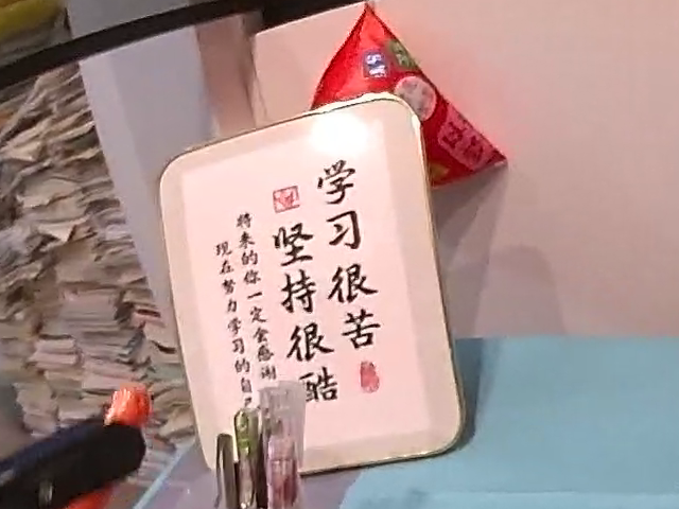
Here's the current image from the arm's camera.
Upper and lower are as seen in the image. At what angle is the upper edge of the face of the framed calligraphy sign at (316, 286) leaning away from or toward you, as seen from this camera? 1 degree away
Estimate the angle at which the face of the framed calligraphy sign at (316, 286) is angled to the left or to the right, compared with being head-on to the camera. 18 degrees left
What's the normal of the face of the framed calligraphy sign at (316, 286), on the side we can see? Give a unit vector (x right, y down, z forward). [-0.27, -0.07, -0.96]
